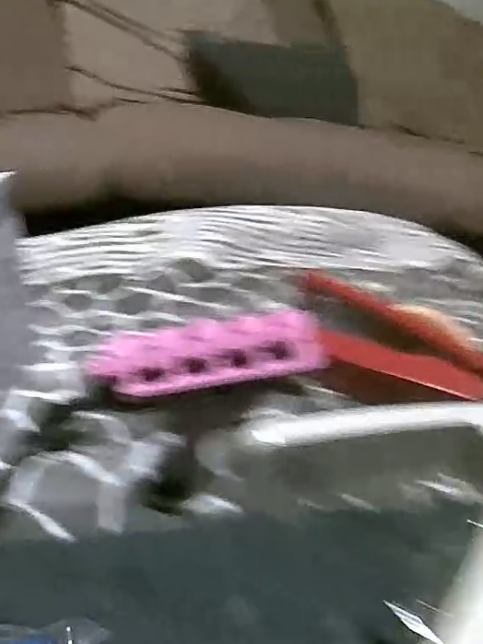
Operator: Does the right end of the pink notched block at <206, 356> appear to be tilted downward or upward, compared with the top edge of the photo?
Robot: Upward.
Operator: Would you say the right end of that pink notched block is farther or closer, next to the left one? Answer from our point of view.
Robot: Farther.
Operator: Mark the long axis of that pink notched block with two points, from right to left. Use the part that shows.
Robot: <323, 340> and <90, 378>
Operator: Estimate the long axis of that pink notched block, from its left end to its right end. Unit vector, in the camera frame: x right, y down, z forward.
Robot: x=0.94, y=-0.17, z=0.29
